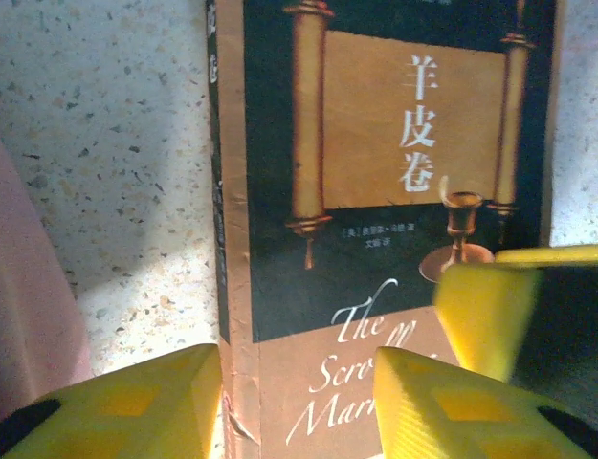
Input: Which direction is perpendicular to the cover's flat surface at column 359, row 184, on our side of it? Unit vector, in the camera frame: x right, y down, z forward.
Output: [0.40, 0.18, -0.90]
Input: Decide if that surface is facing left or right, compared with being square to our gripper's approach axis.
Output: right
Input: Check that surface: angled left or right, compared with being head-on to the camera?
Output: right
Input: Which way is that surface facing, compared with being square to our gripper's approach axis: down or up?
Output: up
